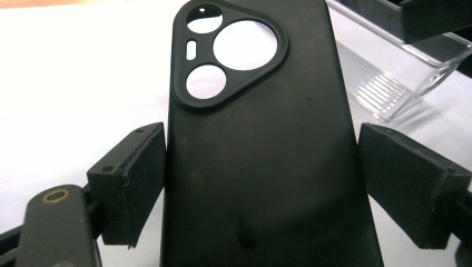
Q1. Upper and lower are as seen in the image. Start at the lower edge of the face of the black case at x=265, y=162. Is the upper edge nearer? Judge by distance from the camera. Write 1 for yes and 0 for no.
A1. 0

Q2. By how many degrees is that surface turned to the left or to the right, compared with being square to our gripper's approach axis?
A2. 6° left

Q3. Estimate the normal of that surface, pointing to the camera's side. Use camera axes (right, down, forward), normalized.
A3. (-0.09, -0.29, -0.95)

